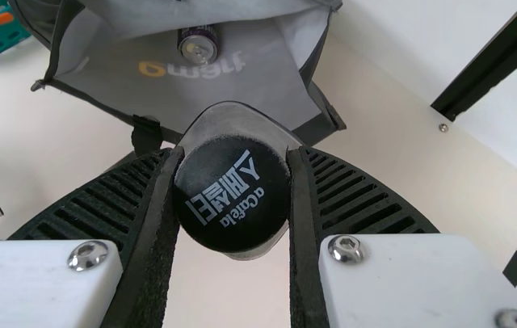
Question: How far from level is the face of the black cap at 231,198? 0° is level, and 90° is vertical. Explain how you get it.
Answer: Normal (right, down, forward): (-0.01, 0.17, -0.99)
Up: (0.00, -0.35, -0.94)
Result: 30 deg

